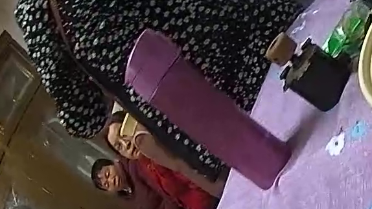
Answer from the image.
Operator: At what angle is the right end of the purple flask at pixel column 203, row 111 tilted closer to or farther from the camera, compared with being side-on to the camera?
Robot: farther by 4°
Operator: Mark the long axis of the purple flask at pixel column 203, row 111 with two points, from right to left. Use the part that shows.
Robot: column 280, row 174 and column 133, row 43
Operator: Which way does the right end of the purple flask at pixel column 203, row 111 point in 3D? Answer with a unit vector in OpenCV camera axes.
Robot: x=0.78, y=0.63, z=0.02
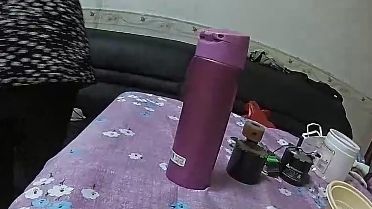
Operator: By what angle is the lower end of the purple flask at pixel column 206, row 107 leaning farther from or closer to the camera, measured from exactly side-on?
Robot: farther by 9°
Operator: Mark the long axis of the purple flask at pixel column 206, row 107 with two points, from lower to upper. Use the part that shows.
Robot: column 186, row 187 and column 223, row 28
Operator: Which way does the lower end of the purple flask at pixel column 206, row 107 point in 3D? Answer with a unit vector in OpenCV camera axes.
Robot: x=-0.22, y=0.96, z=0.16
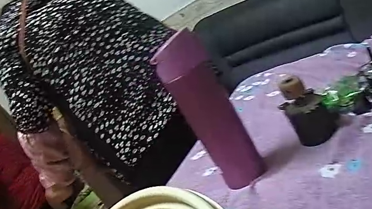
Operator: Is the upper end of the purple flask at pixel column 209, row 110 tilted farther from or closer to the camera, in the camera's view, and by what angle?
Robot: closer by 13°
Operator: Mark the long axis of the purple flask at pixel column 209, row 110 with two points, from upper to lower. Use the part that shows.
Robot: column 166, row 38 and column 251, row 183
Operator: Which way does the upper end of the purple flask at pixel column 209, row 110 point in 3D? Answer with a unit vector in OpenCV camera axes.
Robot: x=-0.51, y=-0.84, z=-0.16
